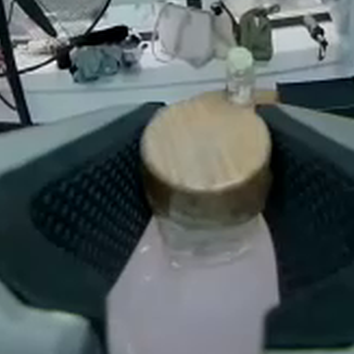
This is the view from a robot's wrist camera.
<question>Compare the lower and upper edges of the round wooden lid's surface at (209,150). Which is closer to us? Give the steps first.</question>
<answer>Normal (right, down, forward): x=-0.11, y=-0.48, z=-0.87
Result: lower</answer>
